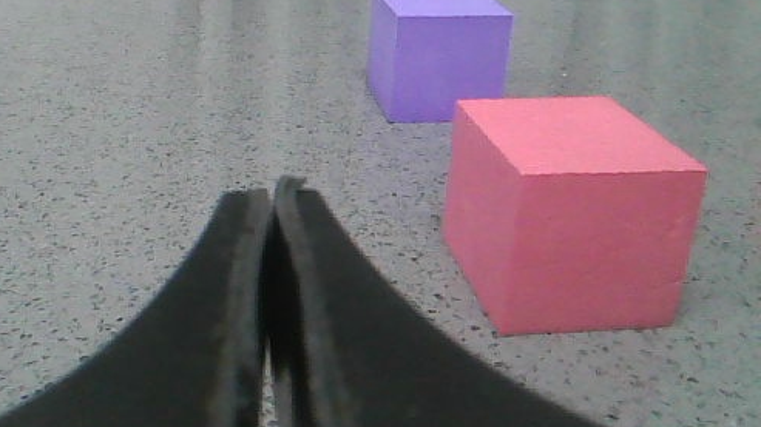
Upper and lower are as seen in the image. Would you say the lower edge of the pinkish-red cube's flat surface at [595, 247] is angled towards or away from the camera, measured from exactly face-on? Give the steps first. Normal (right, down, forward): (0.20, 0.51, -0.83)
Result: Away from the camera
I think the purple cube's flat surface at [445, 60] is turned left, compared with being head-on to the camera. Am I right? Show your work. Normal (right, down, forward): (0.19, 0.52, -0.83)
Result: No
